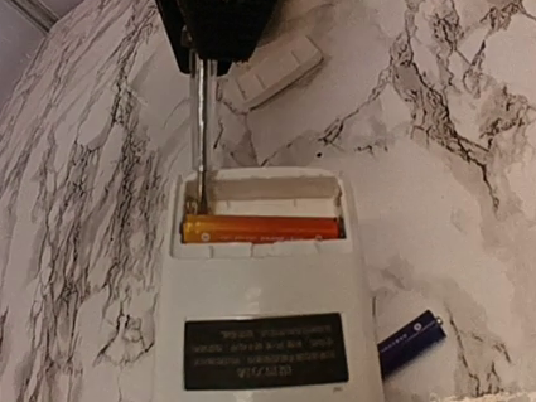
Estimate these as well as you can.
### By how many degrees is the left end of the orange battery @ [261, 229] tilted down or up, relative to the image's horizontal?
Down by 1 deg.

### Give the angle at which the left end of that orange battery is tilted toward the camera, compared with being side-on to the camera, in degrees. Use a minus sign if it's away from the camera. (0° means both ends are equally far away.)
3

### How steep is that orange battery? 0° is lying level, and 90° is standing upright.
34 deg.

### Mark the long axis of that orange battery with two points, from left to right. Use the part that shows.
[182, 229] and [341, 228]

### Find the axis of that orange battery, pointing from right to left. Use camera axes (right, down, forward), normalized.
(-1.00, 0.01, -0.07)

